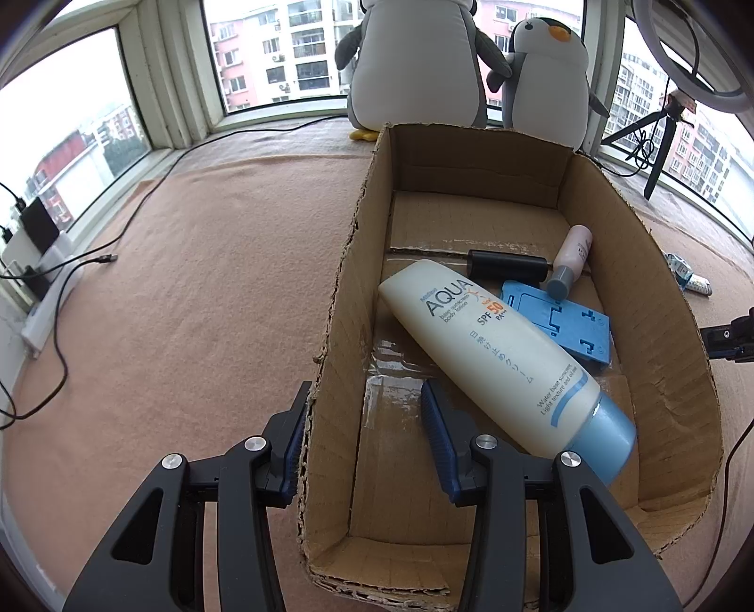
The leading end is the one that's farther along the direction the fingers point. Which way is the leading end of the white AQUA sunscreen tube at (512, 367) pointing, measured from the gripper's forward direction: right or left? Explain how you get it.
Ends: left (392, 269); right (621, 470)
Axis, right to left (right, down, forward): (-0.62, -0.57, 0.54)
Fingers: (-0.03, -0.24, 0.97)
Result: Left
